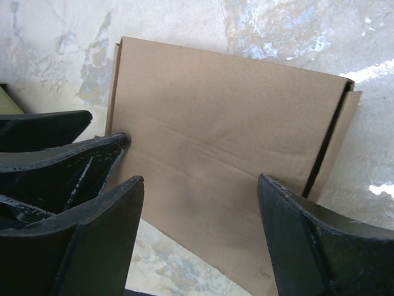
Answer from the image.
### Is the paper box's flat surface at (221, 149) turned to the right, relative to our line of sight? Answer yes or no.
No.

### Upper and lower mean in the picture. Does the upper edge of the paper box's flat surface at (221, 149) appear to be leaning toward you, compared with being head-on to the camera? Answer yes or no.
Yes.

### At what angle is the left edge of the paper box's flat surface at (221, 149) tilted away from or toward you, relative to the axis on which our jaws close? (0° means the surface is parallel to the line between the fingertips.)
Away from me by 32 deg.

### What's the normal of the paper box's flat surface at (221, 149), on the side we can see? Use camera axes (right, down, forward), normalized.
(-0.55, 0.13, -0.82)

